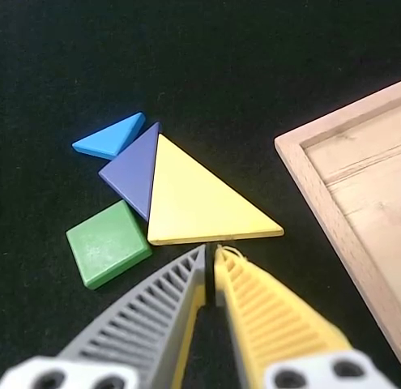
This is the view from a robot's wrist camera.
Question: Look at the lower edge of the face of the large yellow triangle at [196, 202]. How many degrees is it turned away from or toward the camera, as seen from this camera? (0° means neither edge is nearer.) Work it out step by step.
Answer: Normal (right, down, forward): (-0.27, -0.44, -0.85)
Result: Toward by 26 degrees.

